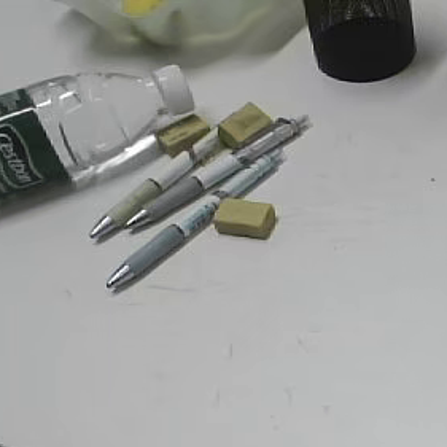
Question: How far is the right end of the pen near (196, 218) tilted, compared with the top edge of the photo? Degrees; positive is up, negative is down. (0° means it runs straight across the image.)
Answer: 39

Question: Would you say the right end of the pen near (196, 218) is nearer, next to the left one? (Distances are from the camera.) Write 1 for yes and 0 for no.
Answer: 0

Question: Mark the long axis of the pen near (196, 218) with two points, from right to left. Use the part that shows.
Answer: (280, 151) and (109, 289)

